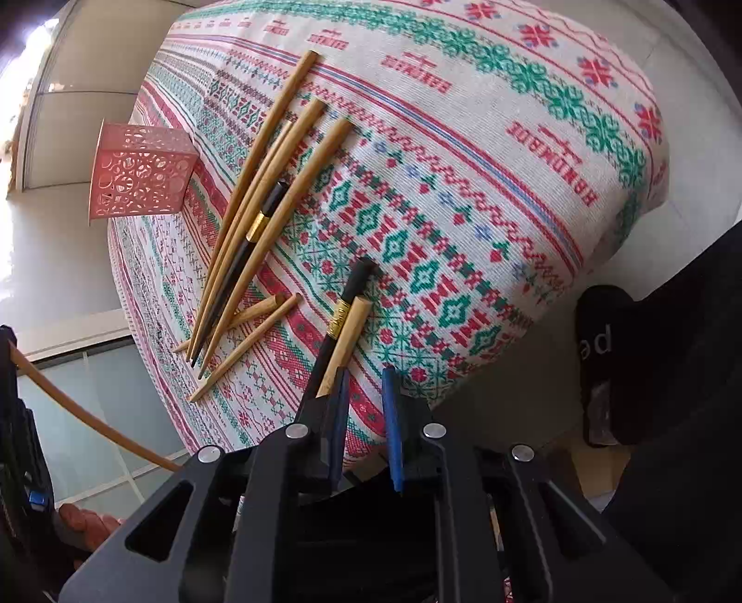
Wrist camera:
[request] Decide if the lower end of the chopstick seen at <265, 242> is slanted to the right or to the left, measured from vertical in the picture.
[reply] Left.
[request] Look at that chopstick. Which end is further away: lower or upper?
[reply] Lower.
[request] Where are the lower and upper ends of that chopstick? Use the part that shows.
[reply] <201, 374> and <349, 120>
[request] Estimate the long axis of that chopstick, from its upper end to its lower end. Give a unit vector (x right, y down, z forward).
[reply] x=-0.62, y=0.63, z=0.48
